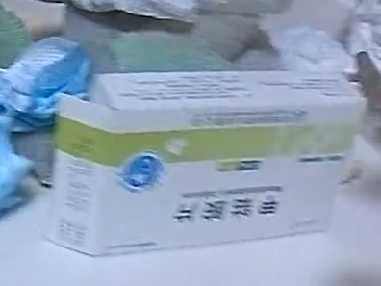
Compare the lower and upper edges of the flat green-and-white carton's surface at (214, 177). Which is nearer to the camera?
Upper
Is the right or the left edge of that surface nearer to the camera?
Left
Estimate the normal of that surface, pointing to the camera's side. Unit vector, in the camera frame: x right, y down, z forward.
[0.39, 0.53, -0.75]
